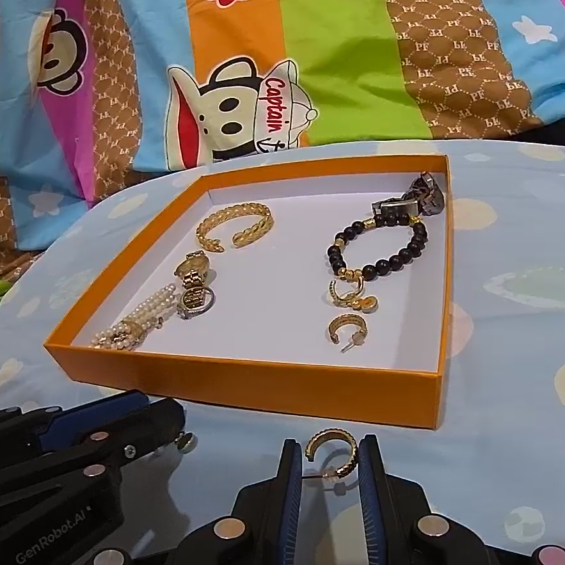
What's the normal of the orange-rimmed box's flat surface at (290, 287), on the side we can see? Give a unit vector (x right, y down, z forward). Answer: x=-0.25, y=-0.78, z=-0.58
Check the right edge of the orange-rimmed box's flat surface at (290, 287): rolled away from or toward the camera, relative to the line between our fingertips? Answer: toward
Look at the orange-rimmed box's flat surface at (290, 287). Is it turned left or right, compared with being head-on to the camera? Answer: left
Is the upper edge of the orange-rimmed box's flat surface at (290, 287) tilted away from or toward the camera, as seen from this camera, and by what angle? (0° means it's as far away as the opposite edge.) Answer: 52 degrees away
